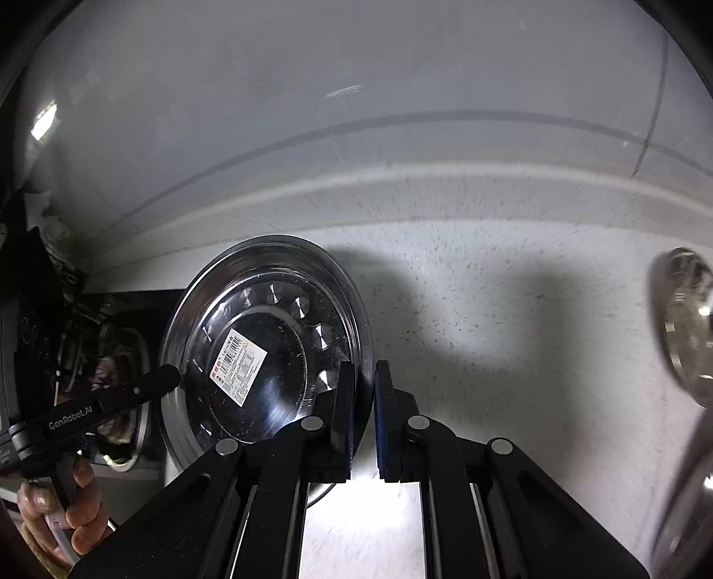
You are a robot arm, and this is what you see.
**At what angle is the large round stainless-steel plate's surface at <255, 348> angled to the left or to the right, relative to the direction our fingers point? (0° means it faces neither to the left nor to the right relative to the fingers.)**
20° left

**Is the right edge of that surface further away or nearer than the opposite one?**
nearer

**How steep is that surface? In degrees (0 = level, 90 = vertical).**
5°

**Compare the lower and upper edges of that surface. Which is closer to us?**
lower

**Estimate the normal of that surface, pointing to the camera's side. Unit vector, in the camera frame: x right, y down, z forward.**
(-0.29, -0.35, -0.89)

